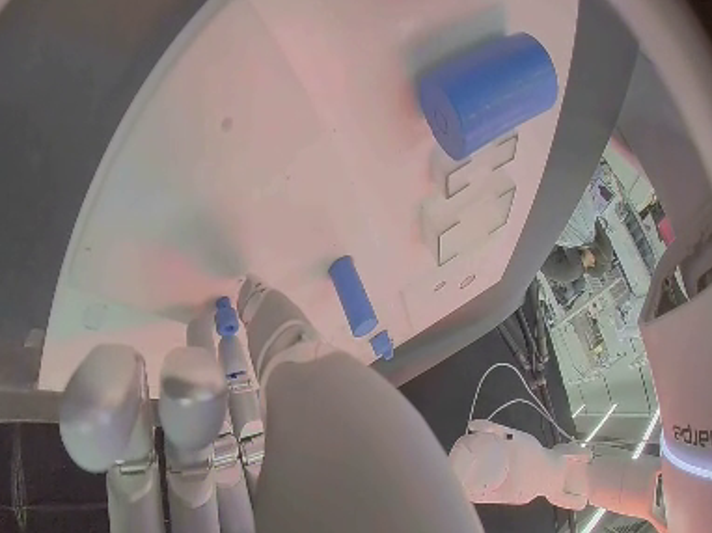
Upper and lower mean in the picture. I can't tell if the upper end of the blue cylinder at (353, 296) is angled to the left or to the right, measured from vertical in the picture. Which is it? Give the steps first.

Ends: upper (337, 260); lower (368, 333)
Result: Left.

